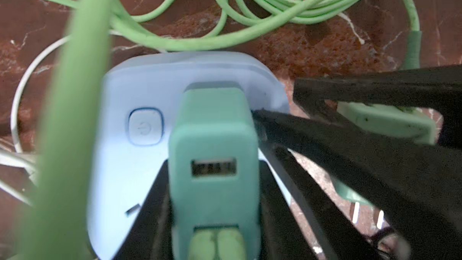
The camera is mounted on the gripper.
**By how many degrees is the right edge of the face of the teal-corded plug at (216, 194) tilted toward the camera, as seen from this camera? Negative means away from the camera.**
-1

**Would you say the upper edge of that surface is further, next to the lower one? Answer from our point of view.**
no

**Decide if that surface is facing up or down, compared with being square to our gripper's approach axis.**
up

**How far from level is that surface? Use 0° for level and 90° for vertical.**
5 deg

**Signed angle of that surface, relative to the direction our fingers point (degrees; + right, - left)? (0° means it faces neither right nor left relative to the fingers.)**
0

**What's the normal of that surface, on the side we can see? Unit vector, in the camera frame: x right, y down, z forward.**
x=0.06, y=0.36, z=-0.93

